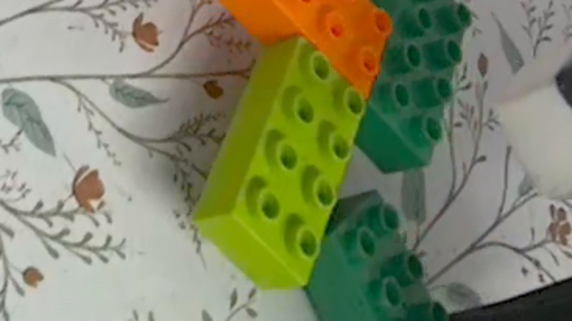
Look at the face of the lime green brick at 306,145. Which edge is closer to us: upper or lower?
The lower edge
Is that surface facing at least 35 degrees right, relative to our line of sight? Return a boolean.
True
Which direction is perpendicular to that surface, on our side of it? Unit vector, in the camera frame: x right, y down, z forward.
[0.67, -0.11, -0.74]
